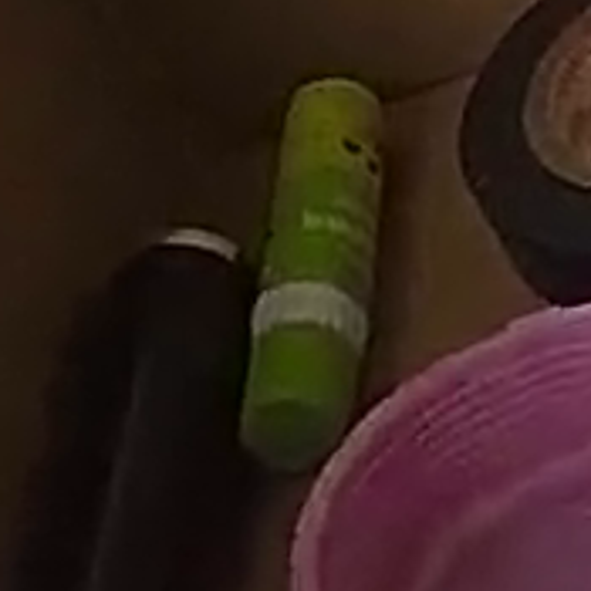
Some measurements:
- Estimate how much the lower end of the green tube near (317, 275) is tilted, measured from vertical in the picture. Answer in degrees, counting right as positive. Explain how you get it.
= Ends: lower (291, 473); upper (341, 78)
Result: -7
